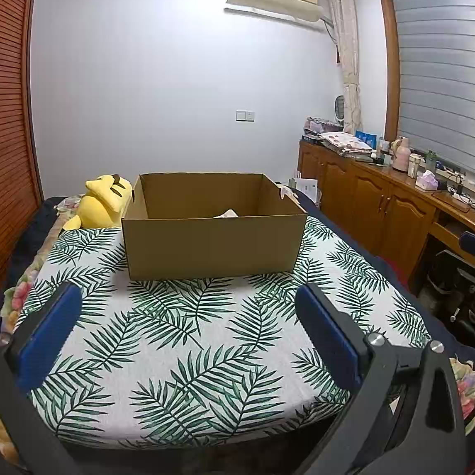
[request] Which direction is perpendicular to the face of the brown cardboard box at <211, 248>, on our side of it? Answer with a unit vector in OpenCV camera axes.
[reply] [0.24, 0.55, -0.80]
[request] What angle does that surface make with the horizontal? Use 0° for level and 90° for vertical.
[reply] 87°.
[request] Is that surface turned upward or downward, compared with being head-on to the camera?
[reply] Down.
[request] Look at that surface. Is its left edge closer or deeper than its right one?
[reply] Closer.
